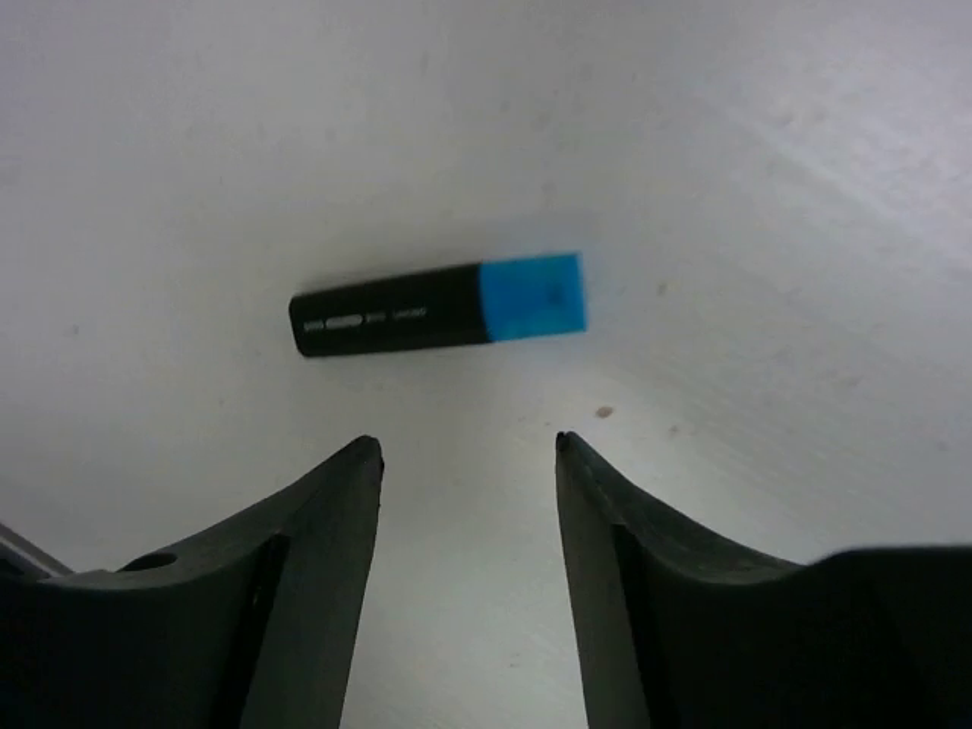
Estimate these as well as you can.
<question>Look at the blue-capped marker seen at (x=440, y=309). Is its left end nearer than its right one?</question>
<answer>Nope</answer>
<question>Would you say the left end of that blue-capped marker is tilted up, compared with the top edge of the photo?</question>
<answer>Nope</answer>
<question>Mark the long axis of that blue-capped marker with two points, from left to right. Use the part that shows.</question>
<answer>(x=292, y=331) and (x=583, y=289)</answer>
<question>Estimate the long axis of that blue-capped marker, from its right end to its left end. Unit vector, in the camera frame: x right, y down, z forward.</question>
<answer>x=-0.95, y=0.11, z=0.28</answer>
